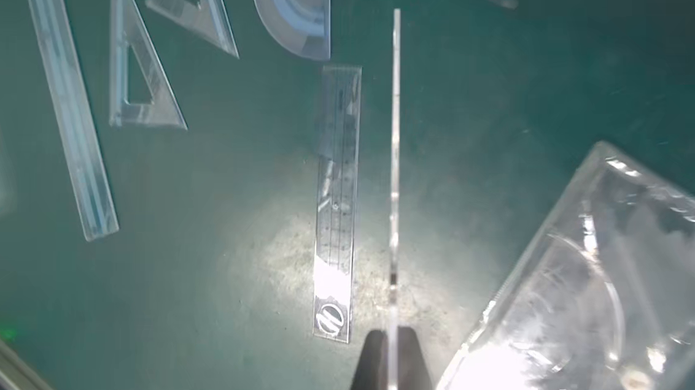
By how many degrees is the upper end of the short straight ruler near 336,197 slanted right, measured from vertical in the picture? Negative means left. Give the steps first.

Ends: upper 343,66; lower 329,342
Result: 3

